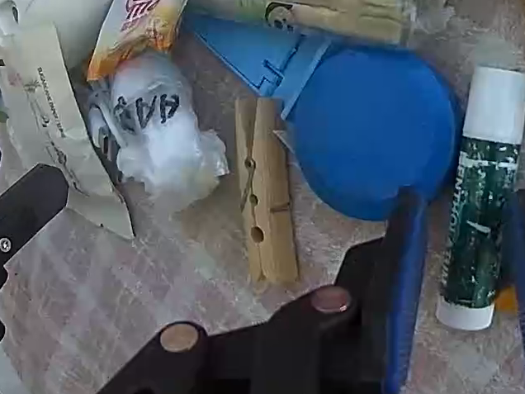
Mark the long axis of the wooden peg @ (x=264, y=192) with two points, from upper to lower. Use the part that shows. (x=258, y=95) and (x=276, y=287)
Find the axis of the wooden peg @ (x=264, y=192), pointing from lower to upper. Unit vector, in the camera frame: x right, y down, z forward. (-0.08, -0.99, -0.11)
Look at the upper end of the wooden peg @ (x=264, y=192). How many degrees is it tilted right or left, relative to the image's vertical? left by 5°
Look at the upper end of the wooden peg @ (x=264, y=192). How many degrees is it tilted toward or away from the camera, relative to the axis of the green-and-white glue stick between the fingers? away by 7°
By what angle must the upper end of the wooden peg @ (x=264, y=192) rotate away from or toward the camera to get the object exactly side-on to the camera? turn it away from the camera by 6°
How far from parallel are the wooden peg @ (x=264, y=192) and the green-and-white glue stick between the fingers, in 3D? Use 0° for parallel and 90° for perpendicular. 13°
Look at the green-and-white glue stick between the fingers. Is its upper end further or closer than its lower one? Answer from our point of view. closer
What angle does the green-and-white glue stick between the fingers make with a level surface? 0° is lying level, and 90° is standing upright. 1°
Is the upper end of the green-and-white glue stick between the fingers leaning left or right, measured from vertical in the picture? right
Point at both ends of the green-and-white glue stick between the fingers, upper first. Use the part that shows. (x=501, y=67) and (x=460, y=330)
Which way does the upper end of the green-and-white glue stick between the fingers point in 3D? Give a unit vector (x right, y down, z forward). (0.12, -0.97, -0.23)
